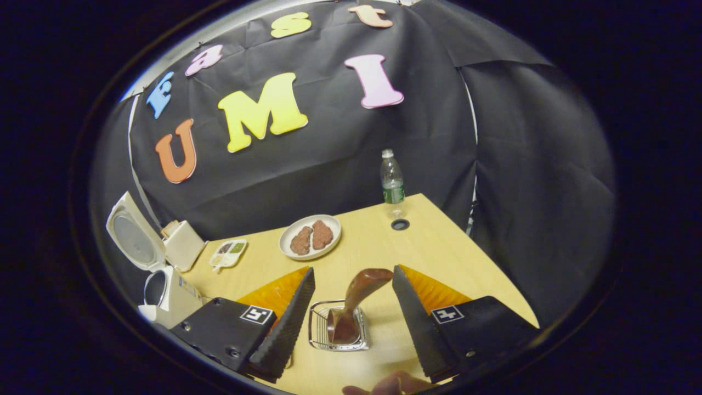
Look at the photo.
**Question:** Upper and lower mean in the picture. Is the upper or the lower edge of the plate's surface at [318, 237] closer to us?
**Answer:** lower

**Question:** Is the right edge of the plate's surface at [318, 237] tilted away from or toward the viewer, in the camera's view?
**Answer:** toward

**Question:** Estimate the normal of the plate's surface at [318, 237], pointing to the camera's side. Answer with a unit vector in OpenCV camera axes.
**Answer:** x=-0.27, y=-0.84, z=-0.47

